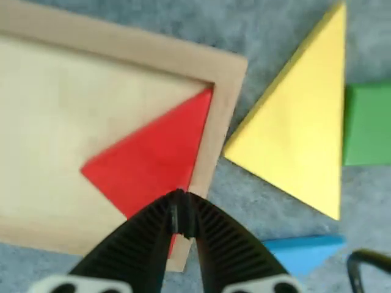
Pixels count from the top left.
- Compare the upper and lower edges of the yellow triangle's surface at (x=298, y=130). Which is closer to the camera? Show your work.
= Normal (right, down, forward): [-0.05, 0.49, -0.87]
Result: Upper.
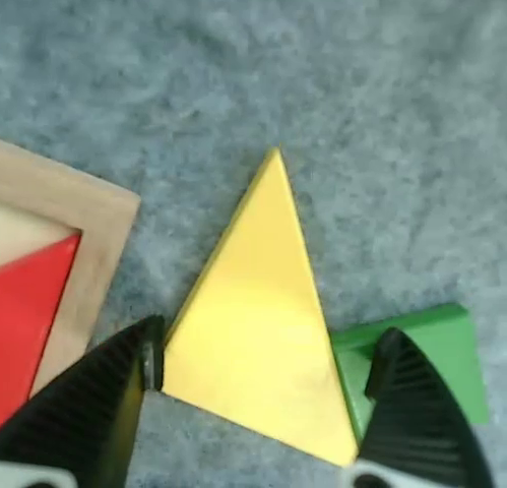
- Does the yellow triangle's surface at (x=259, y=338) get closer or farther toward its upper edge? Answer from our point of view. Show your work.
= Normal (right, down, forward): [0.11, 0.35, -0.93]
Result: Closer.
